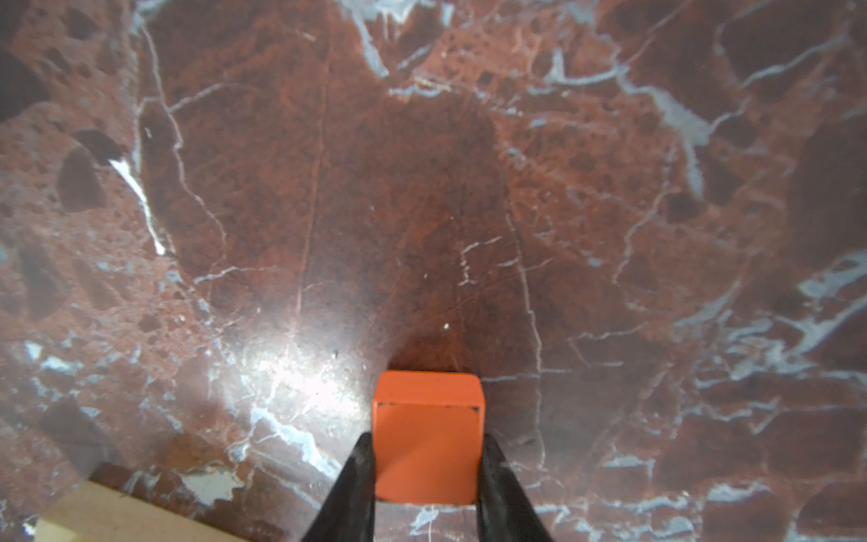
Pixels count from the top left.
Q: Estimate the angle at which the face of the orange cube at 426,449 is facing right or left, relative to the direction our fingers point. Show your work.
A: Normal (right, down, forward): [0.01, 0.13, -0.99]
Fingers: [-0.04, -0.44, 0.89]
Result: 2° left
